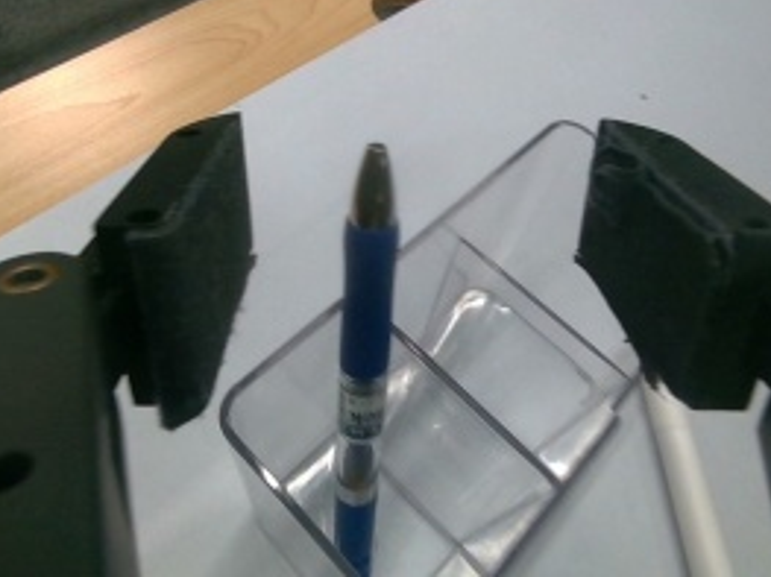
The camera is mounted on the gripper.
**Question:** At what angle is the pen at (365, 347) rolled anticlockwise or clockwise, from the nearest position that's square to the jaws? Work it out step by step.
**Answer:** Ends: lower (354, 575); upper (374, 144)
Axis, upper to lower (right, down, forward): x=-0.05, y=0.84, z=0.55
Fingers: x=-0.01, y=-0.39, z=0.92
Result: 3° clockwise

